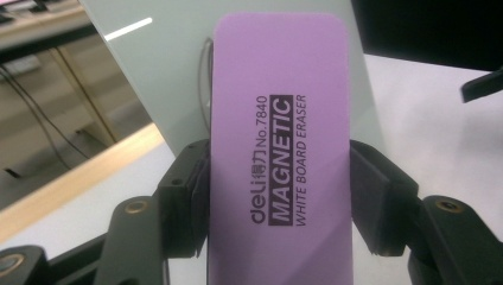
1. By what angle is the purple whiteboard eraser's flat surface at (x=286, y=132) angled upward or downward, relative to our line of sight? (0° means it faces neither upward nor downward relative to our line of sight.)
Up by 3 degrees.
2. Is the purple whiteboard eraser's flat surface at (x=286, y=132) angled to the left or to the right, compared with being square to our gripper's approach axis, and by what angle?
Right by 2 degrees.
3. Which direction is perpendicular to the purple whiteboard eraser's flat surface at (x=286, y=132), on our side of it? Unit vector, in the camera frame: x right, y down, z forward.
x=0.02, y=-0.02, z=-1.00
